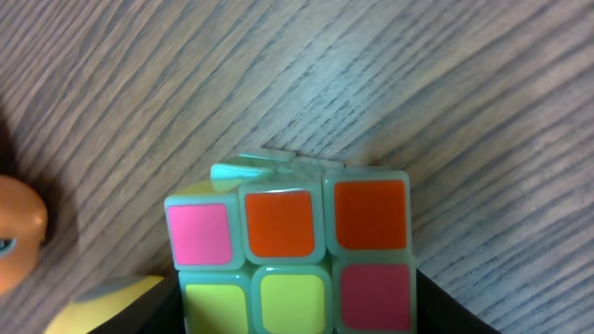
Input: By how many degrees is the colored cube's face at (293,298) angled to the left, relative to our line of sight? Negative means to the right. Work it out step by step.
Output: Normal (right, down, forward): (-0.13, 0.14, -0.98)
Result: 9
